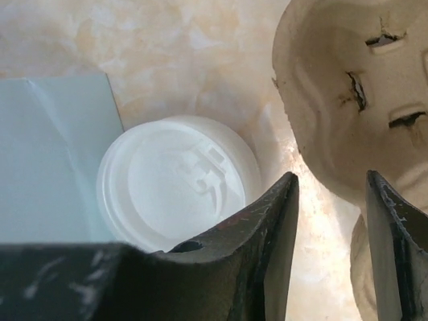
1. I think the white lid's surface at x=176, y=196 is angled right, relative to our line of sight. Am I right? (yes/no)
no
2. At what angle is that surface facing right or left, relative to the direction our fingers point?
8° left
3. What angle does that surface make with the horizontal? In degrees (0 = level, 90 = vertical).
2°
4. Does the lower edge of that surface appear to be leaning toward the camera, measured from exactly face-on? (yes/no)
no
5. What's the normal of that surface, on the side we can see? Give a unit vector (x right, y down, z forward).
[-0.43, 0.28, -0.86]
